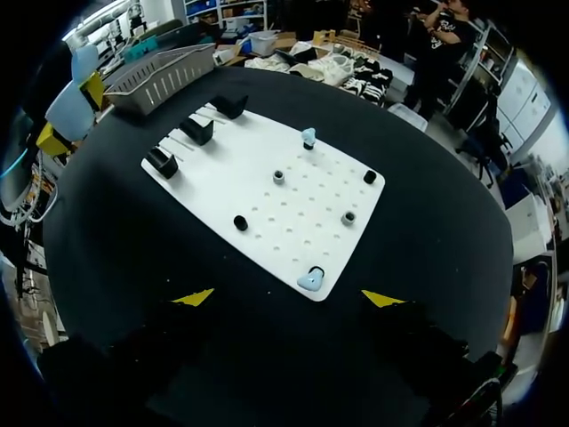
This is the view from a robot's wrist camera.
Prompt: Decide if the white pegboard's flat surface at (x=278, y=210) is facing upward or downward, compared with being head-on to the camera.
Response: Upward

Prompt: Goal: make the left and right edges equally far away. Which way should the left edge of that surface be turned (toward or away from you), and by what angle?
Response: Turn it 2° toward me

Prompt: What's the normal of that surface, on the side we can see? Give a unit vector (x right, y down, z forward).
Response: (0.00, -0.40, -0.92)

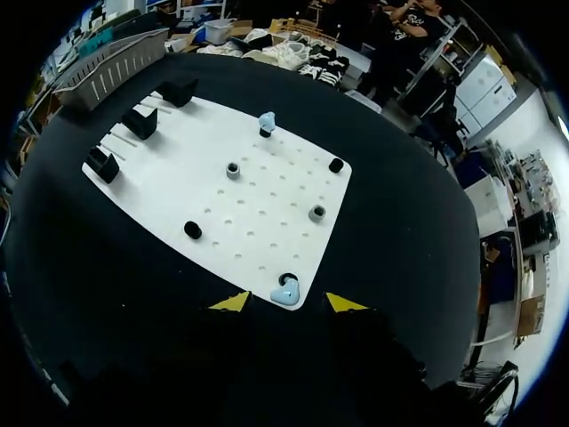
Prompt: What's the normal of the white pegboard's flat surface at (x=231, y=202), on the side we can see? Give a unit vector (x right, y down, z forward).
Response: (0.21, -0.36, -0.91)

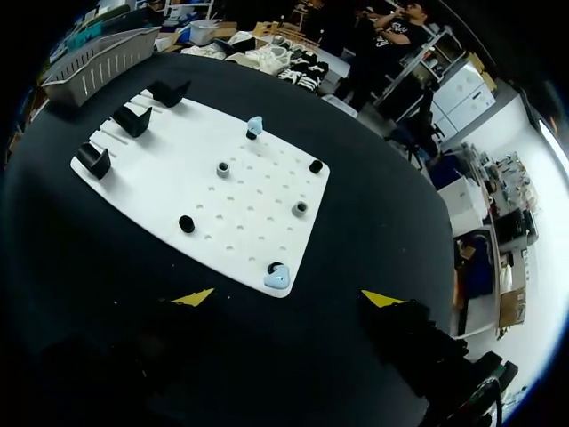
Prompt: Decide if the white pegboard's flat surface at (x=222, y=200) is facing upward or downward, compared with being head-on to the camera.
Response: Upward

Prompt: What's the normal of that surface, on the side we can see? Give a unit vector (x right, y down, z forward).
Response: (0.34, -0.37, -0.87)

